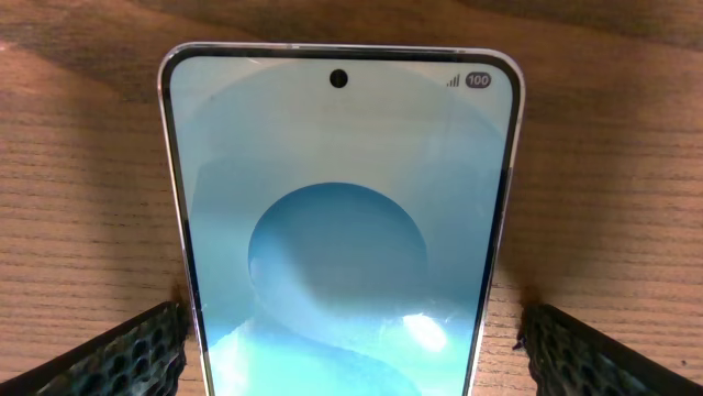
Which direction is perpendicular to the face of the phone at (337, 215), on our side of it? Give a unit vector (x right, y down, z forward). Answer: x=-0.01, y=0.31, z=-0.95
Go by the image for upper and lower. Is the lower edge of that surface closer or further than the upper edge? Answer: Further
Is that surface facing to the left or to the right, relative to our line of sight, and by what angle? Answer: Left by 3 degrees
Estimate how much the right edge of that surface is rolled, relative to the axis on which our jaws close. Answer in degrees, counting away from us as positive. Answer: 0
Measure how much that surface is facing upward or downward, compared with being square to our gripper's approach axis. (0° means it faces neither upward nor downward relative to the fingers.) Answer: Up by 8 degrees
